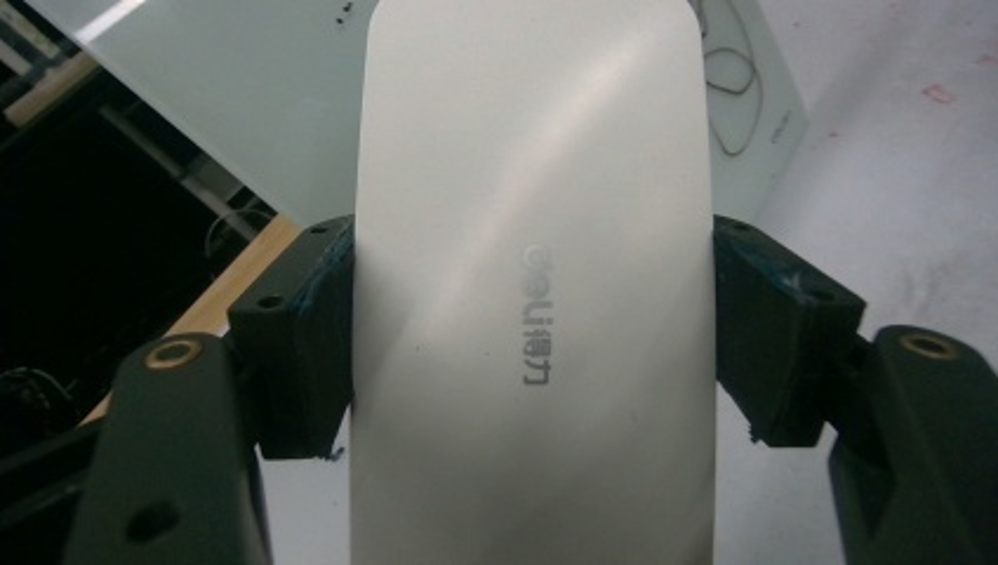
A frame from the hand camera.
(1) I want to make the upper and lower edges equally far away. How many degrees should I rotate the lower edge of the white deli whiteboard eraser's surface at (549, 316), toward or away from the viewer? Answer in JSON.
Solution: {"turn": "toward", "degrees": 6}
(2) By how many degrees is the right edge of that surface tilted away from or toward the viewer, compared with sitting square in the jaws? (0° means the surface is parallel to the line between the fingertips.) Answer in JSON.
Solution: {"direction": "away", "degrees": 1}
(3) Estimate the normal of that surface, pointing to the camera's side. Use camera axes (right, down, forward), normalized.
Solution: [0.02, 0.05, -1.00]
